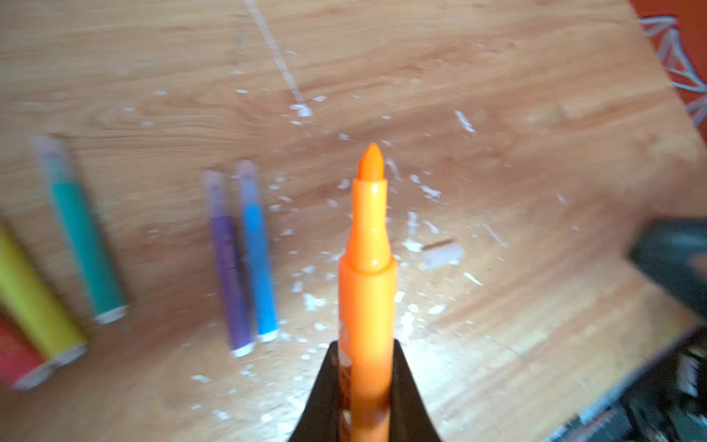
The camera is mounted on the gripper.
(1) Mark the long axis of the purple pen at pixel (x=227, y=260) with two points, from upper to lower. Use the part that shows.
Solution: (x=212, y=169) and (x=243, y=355)
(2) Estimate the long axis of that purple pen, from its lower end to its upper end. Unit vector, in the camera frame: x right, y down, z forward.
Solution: x=-0.27, y=-0.95, z=0.16
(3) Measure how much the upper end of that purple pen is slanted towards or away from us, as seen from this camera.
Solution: Away from us by 8 degrees.
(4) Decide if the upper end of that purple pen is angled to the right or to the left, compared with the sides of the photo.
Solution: To the left.
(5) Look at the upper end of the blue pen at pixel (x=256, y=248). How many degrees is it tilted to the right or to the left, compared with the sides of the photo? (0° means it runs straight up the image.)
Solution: To the left by 8 degrees.
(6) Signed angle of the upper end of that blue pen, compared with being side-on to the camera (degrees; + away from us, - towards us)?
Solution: 8
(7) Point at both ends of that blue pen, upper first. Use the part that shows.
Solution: (x=245, y=160) and (x=269, y=341)
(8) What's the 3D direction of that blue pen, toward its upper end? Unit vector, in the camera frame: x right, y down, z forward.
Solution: x=-0.21, y=-0.97, z=0.15
